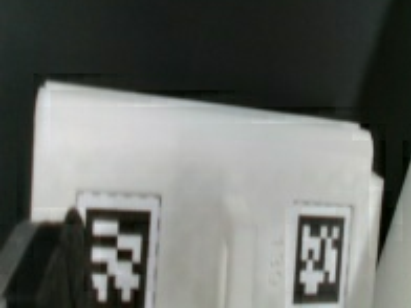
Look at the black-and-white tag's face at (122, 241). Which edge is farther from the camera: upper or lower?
the lower edge

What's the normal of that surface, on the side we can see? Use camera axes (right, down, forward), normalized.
x=0.16, y=0.24, z=-0.96

